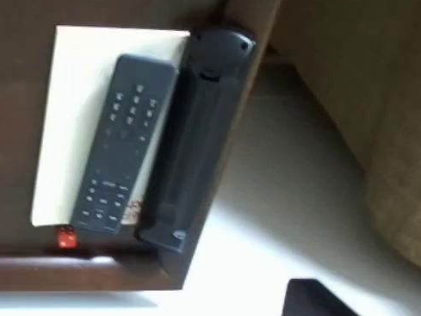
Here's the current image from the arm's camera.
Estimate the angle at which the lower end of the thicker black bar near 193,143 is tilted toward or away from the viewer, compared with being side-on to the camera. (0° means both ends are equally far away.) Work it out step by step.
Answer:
Ends: lower 160,251; upper 229,28
Axis, upper to lower (right, down, forward): x=-0.25, y=0.84, z=0.48
Result: 29° away
